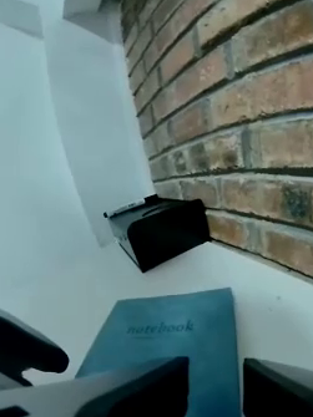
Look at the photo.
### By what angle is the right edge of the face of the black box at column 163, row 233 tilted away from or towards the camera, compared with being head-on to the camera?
22° away

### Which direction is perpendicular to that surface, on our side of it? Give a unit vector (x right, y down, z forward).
[0.33, 0.04, -0.94]

